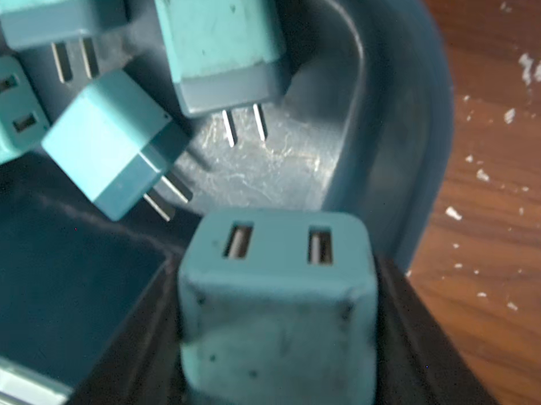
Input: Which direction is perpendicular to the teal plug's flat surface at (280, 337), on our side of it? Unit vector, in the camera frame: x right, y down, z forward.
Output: [-0.07, 0.47, -0.88]
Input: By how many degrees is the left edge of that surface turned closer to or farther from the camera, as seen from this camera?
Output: Farther by 5 degrees.
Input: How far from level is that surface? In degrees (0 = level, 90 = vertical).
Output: 5 degrees.
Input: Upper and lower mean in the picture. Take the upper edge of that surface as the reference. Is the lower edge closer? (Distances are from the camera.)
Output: No.
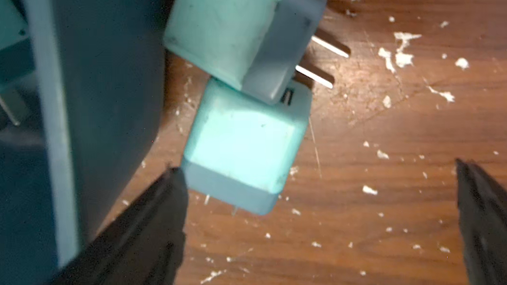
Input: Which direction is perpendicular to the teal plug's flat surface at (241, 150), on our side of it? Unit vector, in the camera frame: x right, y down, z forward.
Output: [-0.17, 0.61, -0.77]
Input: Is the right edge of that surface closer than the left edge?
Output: Yes.
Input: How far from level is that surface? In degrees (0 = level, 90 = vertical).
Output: 3 degrees.
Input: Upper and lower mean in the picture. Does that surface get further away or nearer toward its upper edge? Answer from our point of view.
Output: Nearer.
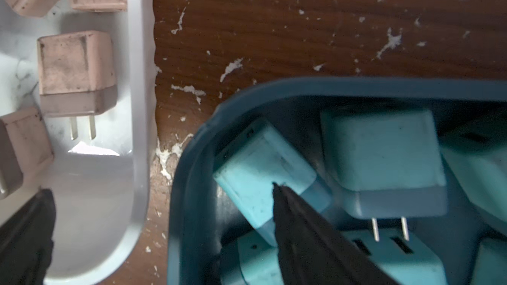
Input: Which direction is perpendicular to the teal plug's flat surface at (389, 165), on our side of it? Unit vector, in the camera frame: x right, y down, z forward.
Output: [0.17, 0.29, -0.94]
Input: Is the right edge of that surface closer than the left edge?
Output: No.
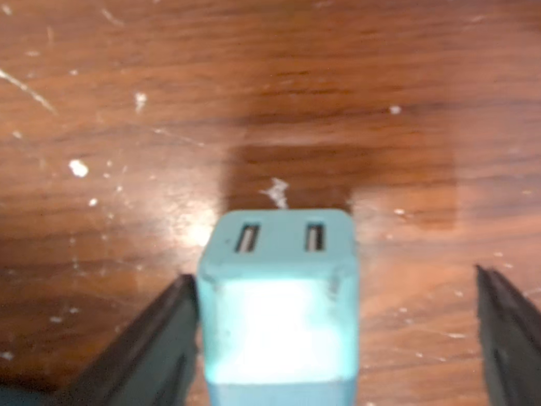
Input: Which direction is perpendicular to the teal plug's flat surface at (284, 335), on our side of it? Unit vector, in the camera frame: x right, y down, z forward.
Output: [-0.08, 0.43, -0.90]
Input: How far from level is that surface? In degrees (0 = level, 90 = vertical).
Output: 9 degrees.
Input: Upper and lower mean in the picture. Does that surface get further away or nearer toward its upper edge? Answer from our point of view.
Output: Nearer.
